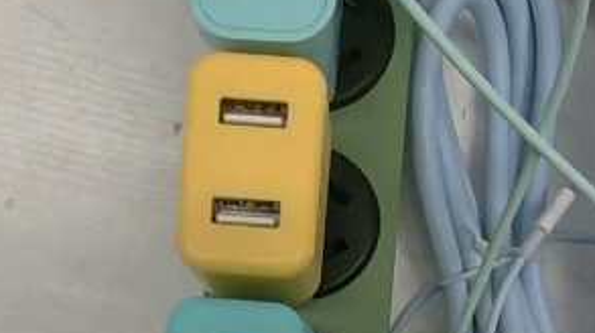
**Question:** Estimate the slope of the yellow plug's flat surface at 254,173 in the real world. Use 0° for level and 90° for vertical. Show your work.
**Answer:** Normal (right, down, forward): [-0.04, -0.22, -0.97]
Up: [0.06, -0.11, -0.99]
Result: 9 degrees.

